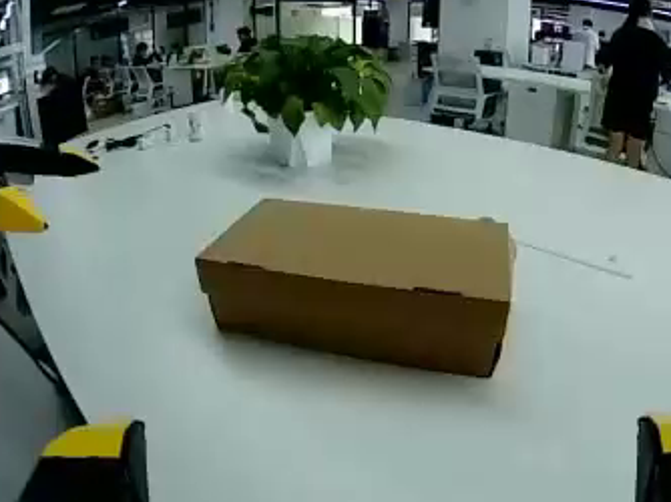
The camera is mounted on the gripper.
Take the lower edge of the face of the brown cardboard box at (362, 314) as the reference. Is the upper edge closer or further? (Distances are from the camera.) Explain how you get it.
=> Normal (right, down, forward): x=-0.33, y=0.50, z=-0.80
Result: Closer
